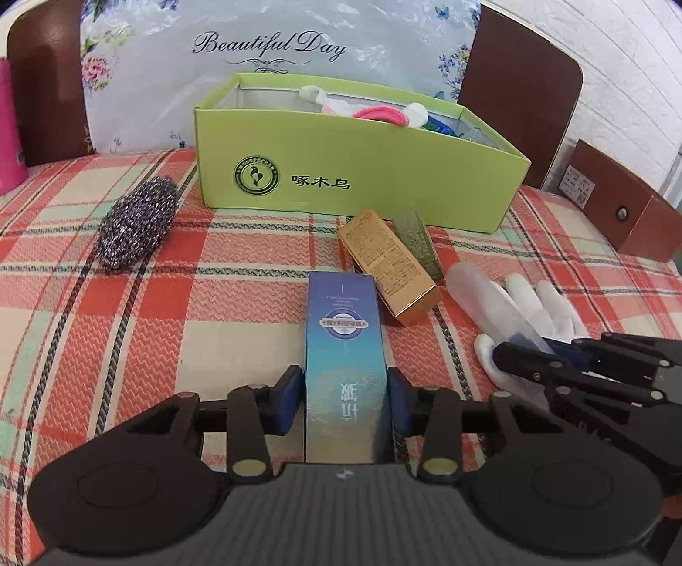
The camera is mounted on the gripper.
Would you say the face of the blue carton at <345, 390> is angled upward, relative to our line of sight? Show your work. Normal (right, down, forward): x=0.06, y=-0.68, z=-0.73
Result: Yes.
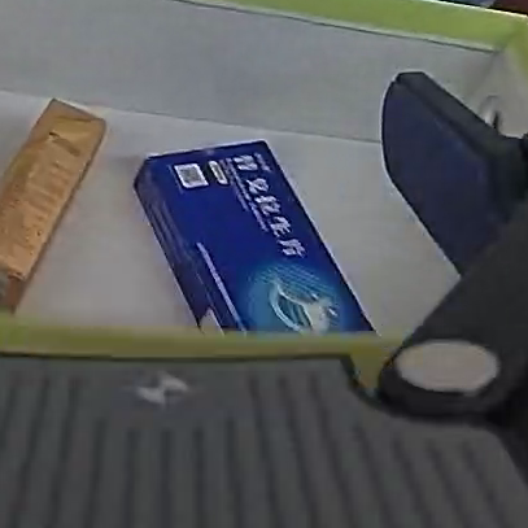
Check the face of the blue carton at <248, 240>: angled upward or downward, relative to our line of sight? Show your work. Normal (right, down, forward): x=0.34, y=-0.53, z=-0.78
Result: Upward.
